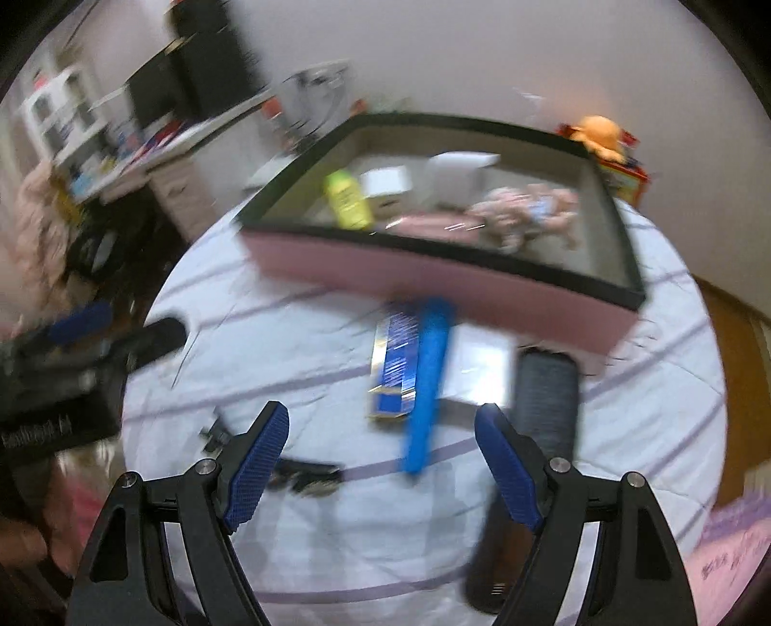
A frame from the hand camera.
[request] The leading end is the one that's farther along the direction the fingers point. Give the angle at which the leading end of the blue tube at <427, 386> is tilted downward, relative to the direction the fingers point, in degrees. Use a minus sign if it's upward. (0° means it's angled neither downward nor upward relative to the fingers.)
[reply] -43
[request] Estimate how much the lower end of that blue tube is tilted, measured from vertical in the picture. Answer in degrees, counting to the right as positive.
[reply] -8
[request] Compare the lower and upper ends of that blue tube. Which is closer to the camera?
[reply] lower
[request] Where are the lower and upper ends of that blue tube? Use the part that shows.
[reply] <413, 474> and <438, 298>
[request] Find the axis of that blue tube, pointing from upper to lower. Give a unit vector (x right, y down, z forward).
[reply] [-0.18, 0.80, -0.58]
